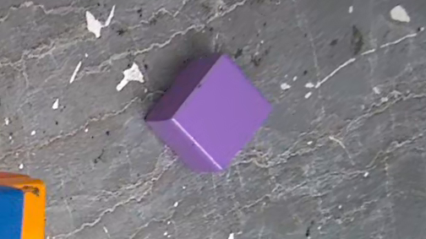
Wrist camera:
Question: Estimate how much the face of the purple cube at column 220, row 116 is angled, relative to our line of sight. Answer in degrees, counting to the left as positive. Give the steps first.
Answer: Normal (right, down, forward): x=0.64, y=0.01, z=-0.77
Result: -40

